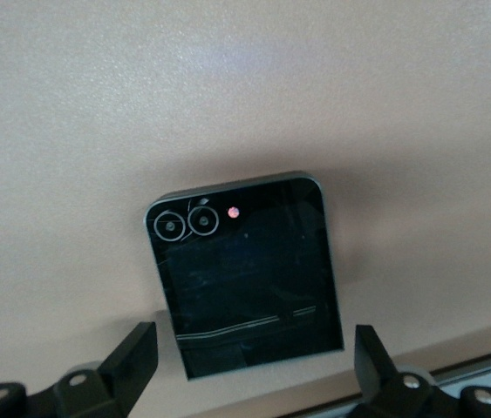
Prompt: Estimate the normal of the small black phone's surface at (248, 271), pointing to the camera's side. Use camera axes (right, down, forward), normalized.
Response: (-0.01, 0.23, -0.97)

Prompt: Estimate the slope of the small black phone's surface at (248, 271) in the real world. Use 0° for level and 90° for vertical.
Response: 1°

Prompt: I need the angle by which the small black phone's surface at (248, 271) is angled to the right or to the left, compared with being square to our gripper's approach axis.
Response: 5° right

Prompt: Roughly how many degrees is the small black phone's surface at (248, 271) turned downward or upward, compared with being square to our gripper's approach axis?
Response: 7° down

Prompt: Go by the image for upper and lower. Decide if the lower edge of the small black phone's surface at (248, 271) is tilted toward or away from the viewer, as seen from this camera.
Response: away

